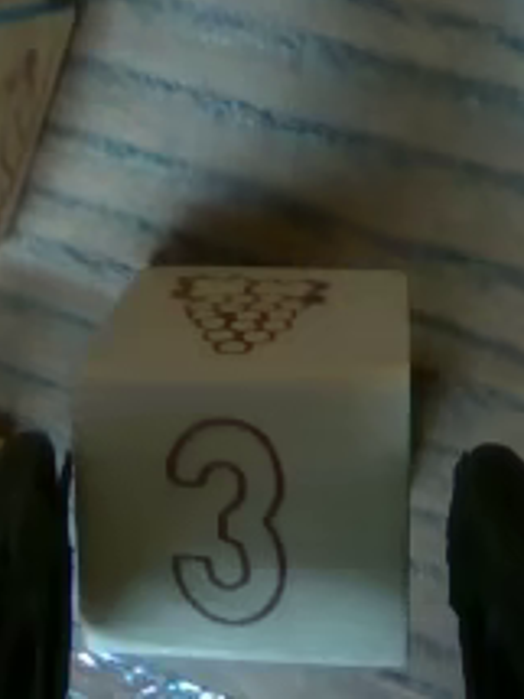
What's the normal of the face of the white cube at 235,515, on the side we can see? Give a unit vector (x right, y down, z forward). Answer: x=-0.06, y=0.24, z=-0.97
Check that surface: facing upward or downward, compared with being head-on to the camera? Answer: down
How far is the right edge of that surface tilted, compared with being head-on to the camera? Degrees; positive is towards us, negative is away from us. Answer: 5
